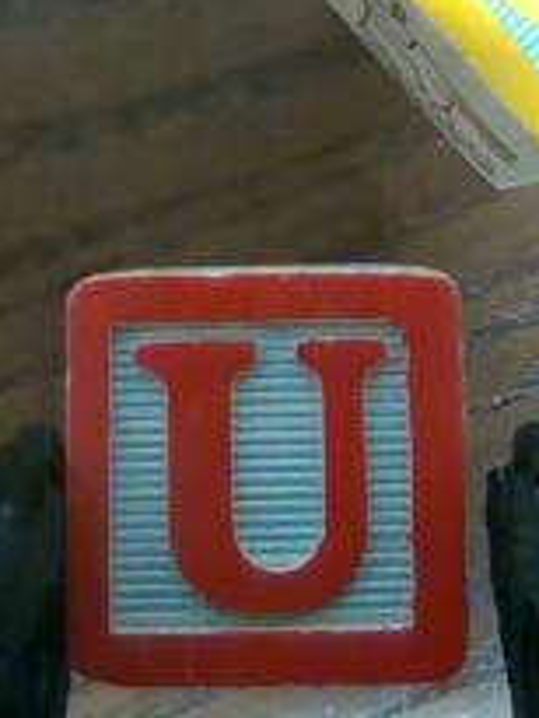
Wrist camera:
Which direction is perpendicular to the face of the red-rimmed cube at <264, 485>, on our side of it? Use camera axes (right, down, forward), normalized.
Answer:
x=0.02, y=0.03, z=-1.00
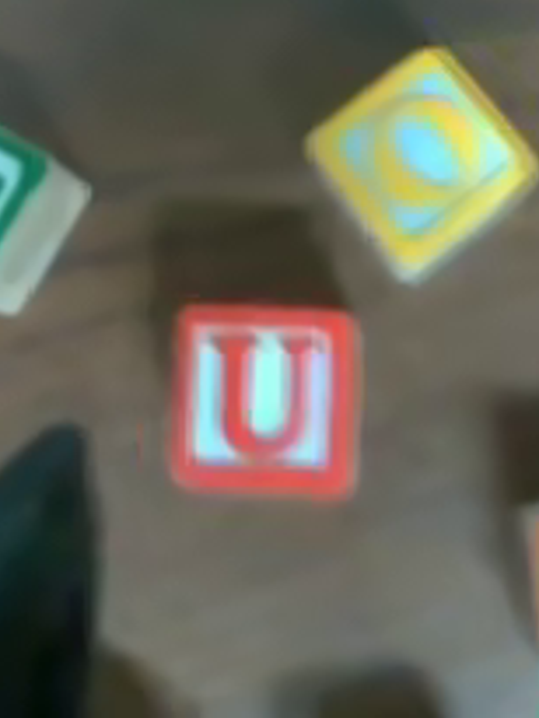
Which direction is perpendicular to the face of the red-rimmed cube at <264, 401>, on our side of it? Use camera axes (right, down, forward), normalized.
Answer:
x=-0.09, y=-0.07, z=-0.99
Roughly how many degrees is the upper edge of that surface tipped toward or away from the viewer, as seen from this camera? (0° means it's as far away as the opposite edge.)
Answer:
away from the viewer by 2°
